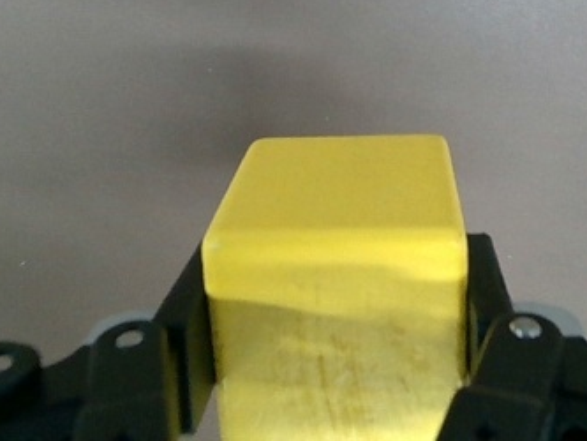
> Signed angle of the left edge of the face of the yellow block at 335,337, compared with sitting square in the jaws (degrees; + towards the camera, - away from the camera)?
-1
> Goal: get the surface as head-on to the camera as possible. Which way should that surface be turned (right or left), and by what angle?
turn it right by 5 degrees
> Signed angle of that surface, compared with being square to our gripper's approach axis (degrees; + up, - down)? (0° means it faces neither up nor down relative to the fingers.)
-3
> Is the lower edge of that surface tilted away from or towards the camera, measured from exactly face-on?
away
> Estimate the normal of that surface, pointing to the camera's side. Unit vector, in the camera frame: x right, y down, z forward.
[-0.14, 0.43, -0.89]
